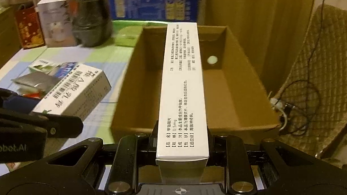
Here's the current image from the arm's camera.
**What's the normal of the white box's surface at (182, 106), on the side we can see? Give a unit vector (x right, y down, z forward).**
x=-0.05, y=-0.66, z=-0.75

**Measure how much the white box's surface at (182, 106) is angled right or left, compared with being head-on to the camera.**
1 degree left

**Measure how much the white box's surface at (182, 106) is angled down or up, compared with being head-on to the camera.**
39 degrees up

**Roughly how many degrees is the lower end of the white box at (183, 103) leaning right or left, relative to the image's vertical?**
0 degrees

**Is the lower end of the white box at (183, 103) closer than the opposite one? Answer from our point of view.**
Yes

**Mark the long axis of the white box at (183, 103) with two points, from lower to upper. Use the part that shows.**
(183, 184) and (182, 22)

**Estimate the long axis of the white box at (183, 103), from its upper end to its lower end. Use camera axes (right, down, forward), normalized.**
x=-0.03, y=0.75, z=-0.66

